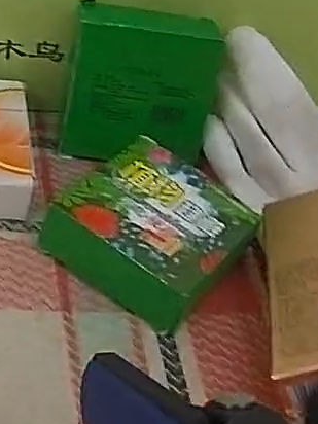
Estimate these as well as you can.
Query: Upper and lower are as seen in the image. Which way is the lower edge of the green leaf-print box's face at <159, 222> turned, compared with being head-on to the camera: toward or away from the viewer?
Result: toward the viewer
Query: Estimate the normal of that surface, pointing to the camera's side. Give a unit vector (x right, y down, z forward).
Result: [0.27, -0.71, -0.65]
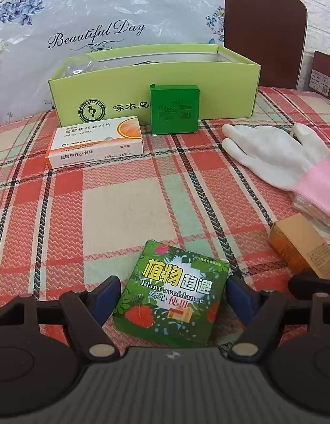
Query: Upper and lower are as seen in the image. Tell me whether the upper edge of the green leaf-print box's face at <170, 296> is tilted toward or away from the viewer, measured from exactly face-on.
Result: away from the viewer
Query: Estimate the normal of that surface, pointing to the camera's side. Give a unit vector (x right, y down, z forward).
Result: [-0.03, -0.66, -0.75]
